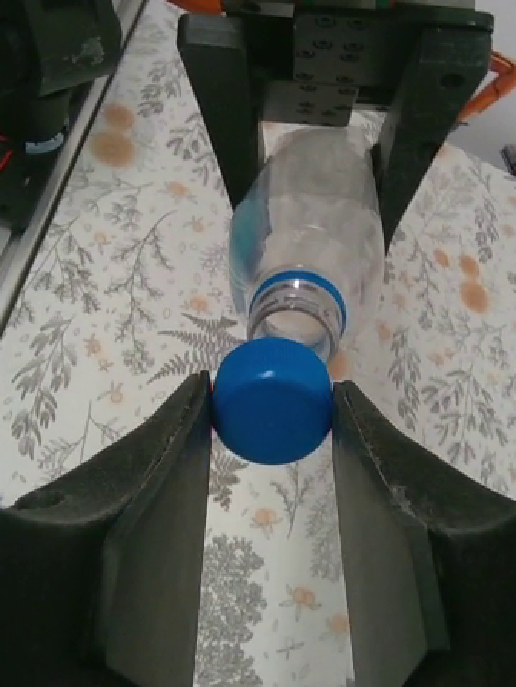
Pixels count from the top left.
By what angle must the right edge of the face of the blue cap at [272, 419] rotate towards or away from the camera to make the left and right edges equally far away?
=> Turn it towards the camera by 1 deg.
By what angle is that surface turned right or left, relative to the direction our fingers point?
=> Right by 2 deg.
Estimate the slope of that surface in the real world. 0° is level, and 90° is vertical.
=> 58 deg.
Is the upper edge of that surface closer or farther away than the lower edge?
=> Closer.
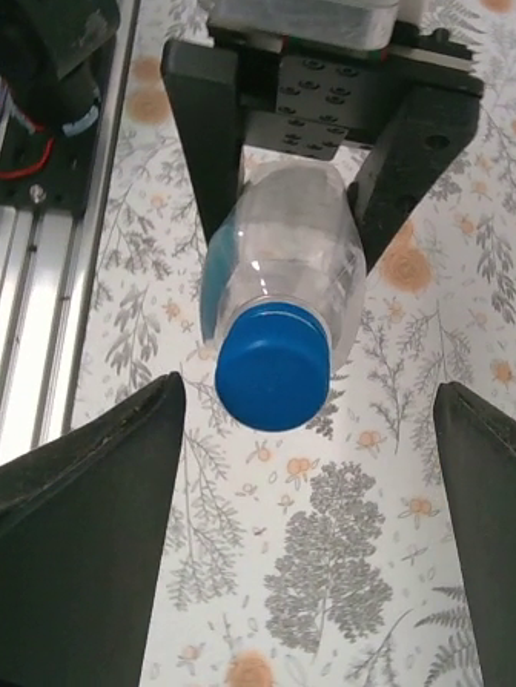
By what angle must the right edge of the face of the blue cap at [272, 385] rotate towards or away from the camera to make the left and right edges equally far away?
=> Turn it away from the camera by 3 deg.
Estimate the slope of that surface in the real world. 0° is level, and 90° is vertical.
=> 43 deg.
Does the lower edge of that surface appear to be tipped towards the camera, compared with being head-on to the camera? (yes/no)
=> No.
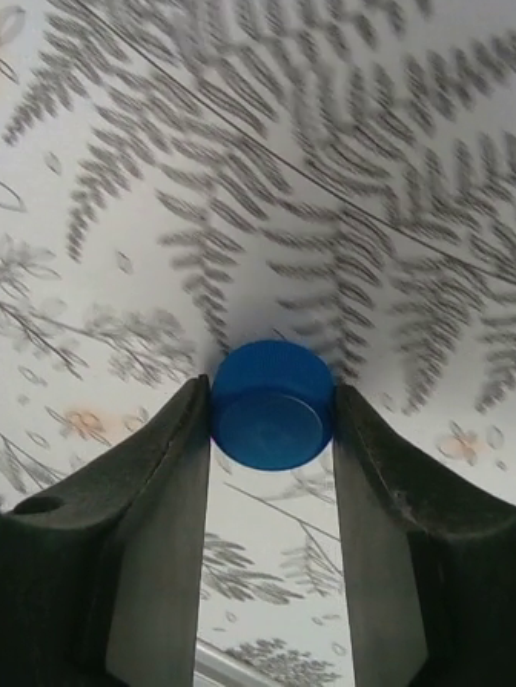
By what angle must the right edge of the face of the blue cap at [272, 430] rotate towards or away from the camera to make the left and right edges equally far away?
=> Turn it away from the camera by 2 deg.
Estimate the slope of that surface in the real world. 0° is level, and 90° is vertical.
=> 6 deg.
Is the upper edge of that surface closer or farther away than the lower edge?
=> Closer.
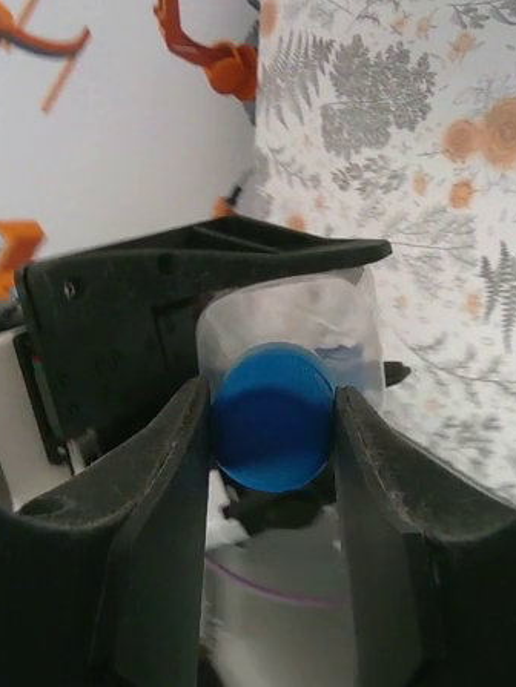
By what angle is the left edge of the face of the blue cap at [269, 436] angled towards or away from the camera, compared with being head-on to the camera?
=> Away by 4 deg.
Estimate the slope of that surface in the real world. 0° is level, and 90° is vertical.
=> 58 deg.
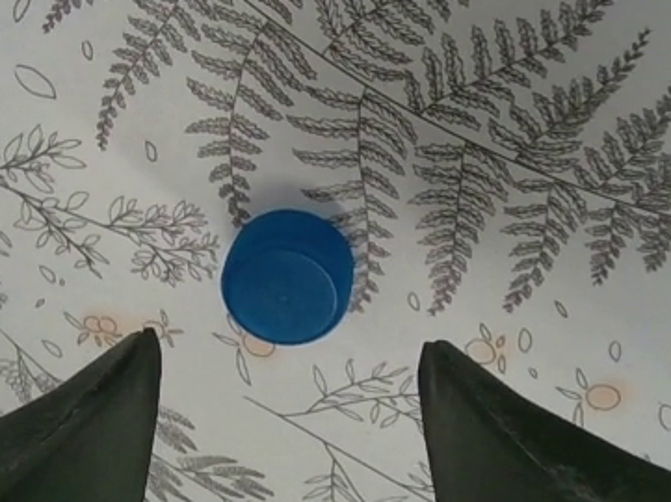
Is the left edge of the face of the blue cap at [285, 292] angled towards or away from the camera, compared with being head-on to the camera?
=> Away.
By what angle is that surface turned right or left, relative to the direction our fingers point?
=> Left by 7 deg.
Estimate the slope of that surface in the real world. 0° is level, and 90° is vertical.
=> 4 deg.
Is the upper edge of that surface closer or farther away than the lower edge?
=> Closer.
